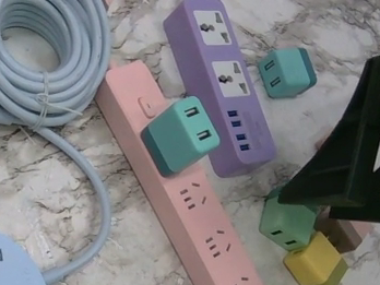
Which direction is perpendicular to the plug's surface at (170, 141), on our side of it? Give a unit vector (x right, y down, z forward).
x=-0.64, y=0.26, z=-0.72
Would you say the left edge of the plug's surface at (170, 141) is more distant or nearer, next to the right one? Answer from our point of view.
more distant
